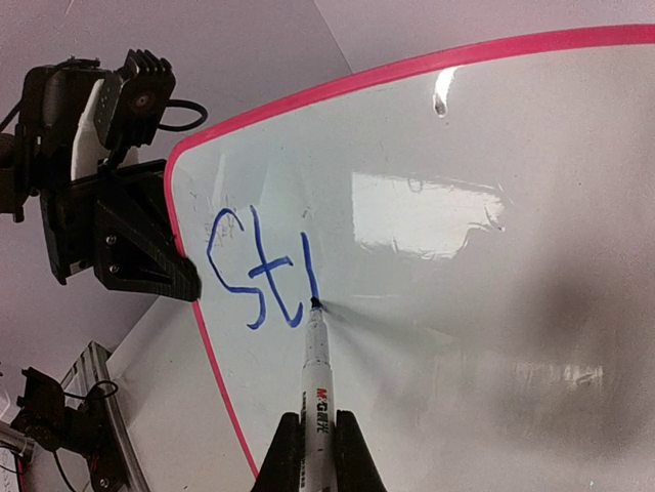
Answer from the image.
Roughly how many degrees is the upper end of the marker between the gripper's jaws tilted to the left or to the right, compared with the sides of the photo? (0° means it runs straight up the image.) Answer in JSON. {"direction": "left", "degrees": 1}
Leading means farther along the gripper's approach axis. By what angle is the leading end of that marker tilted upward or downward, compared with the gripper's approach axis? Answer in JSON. {"direction": "none", "degrees": 0}
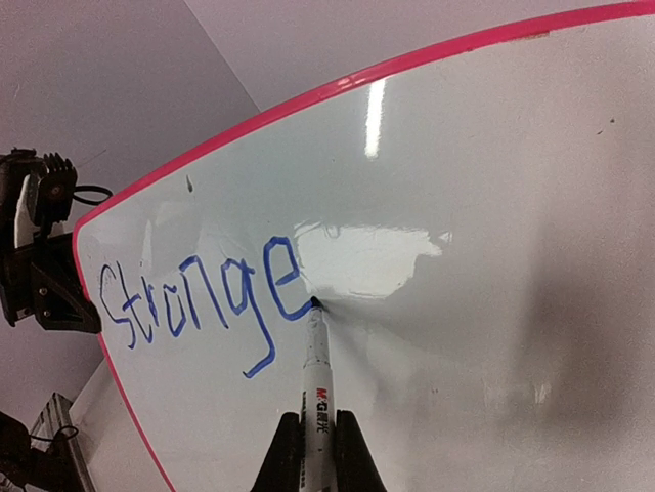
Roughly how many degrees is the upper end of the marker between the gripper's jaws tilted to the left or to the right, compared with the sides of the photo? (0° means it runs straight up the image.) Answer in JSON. {"direction": "left", "degrees": 1}
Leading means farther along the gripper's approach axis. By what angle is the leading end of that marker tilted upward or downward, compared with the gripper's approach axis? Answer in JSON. {"direction": "down", "degrees": 7}
